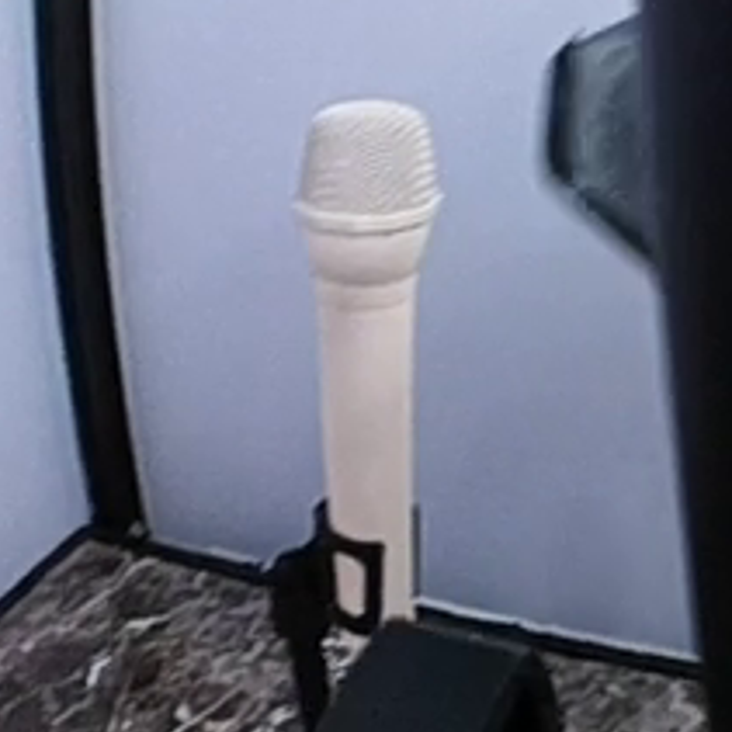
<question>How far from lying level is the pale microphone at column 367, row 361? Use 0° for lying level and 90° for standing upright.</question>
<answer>85°</answer>
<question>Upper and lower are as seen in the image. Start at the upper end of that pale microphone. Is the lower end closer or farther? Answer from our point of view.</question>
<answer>farther</answer>
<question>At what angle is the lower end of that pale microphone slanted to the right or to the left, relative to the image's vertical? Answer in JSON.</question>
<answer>{"direction": "right", "degrees": 1}</answer>
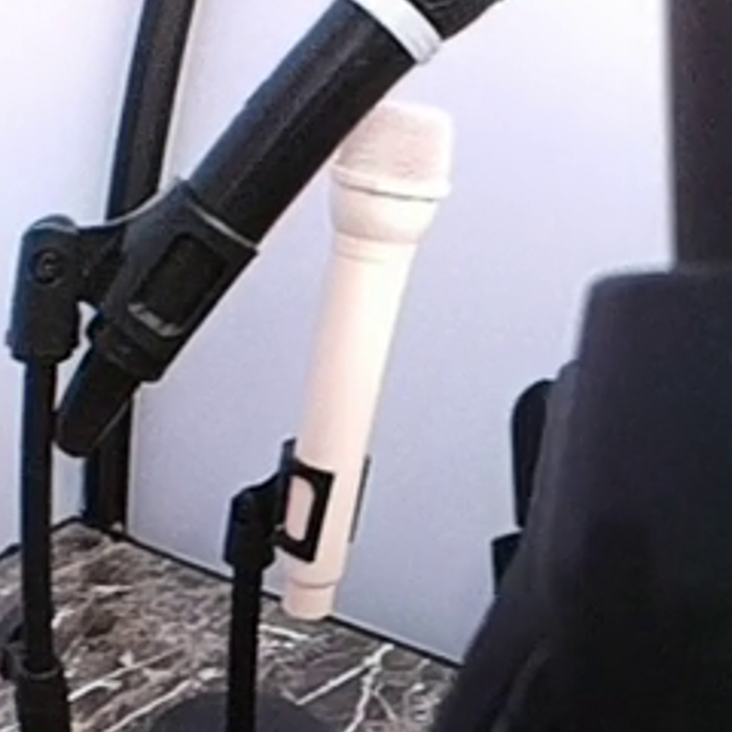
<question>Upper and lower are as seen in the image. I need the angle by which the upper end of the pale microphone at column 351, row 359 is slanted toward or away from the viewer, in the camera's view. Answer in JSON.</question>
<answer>{"direction": "toward", "degrees": 18}</answer>
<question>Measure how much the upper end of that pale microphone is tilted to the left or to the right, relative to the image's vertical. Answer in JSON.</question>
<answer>{"direction": "right", "degrees": 11}</answer>
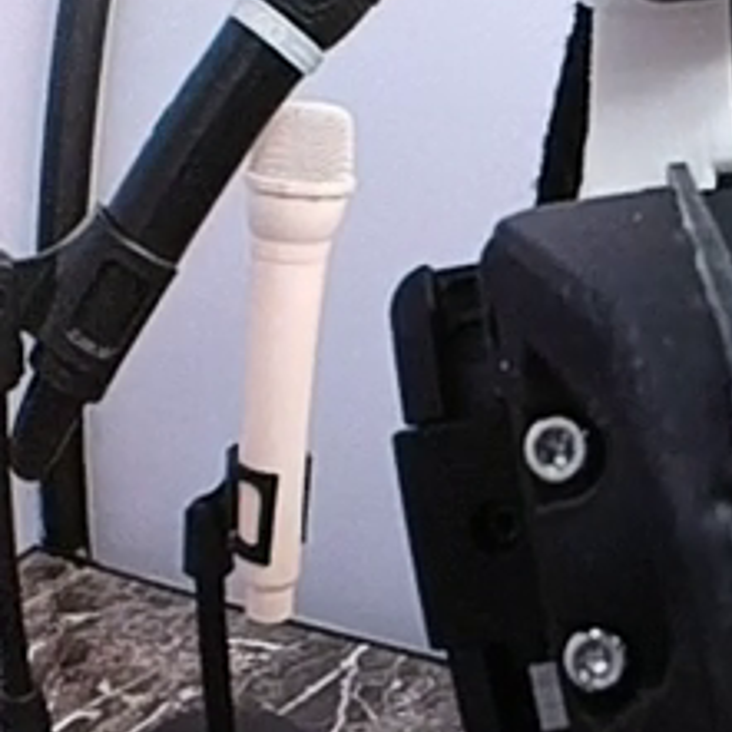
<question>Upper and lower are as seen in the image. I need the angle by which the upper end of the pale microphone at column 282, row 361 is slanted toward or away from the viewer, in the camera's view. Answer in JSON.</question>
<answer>{"direction": "toward", "degrees": 19}</answer>
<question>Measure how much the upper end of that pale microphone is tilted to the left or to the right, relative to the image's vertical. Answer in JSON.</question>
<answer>{"direction": "right", "degrees": 6}</answer>
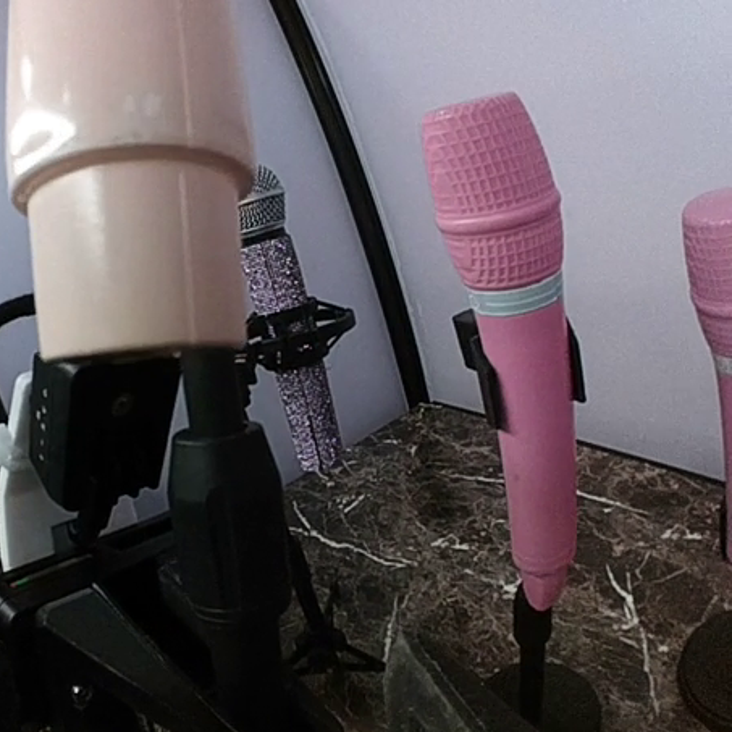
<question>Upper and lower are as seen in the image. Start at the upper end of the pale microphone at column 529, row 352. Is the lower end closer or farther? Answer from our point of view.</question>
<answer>farther</answer>
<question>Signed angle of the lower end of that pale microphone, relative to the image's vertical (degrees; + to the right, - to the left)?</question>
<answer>9</answer>
